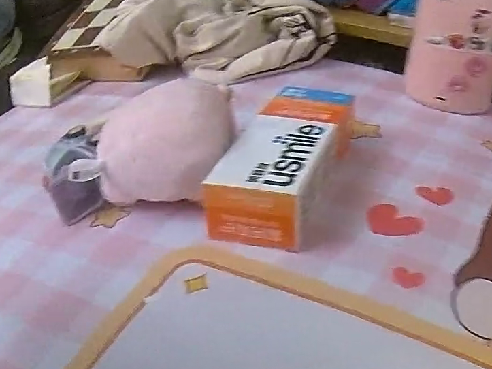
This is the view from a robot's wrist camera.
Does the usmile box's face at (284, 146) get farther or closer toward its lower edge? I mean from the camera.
Closer.
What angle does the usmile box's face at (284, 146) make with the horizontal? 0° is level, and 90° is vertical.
1°.
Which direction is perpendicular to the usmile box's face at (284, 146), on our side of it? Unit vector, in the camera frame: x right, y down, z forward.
[-0.06, -0.84, -0.54]
